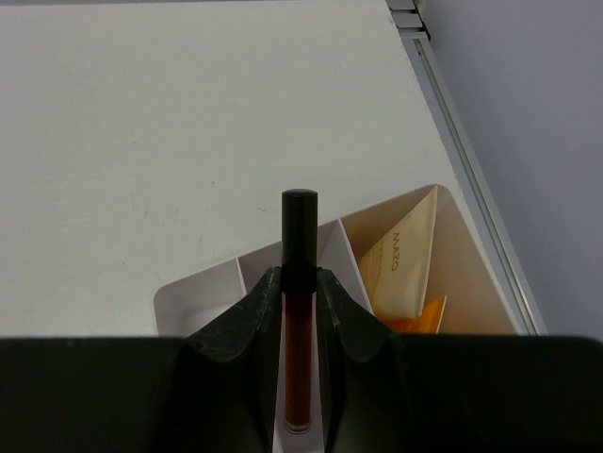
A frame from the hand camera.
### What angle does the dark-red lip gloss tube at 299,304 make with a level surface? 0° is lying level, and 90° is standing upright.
29°.

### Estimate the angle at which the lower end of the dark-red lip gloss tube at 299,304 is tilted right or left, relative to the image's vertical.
Left by 1°.

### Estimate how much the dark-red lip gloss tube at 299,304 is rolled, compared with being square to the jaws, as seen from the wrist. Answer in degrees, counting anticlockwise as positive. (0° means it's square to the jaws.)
-3

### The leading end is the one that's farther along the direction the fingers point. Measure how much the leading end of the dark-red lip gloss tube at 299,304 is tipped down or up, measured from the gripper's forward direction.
Up by 47°.

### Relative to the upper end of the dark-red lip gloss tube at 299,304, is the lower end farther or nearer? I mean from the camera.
Farther.

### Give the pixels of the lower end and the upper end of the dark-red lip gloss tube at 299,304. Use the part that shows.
296,433 and 302,190

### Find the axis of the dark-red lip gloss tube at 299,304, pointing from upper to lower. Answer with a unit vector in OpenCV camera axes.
[-0.03, 0.99, 0.11]

